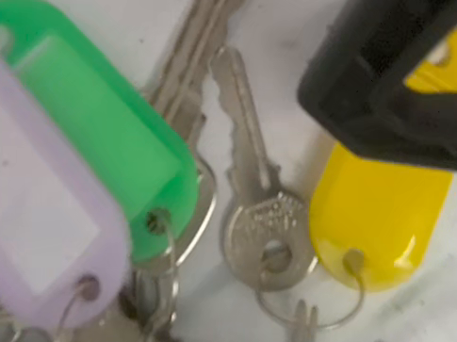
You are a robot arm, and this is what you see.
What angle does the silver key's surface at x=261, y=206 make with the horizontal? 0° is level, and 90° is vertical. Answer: 3°.
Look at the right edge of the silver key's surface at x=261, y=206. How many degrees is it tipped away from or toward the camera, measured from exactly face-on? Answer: Away from the camera by 3°.
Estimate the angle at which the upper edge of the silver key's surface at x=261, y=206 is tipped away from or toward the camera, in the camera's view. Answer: 0°.
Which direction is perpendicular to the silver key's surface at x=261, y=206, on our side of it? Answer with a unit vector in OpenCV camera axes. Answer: x=0.01, y=-0.04, z=-1.00
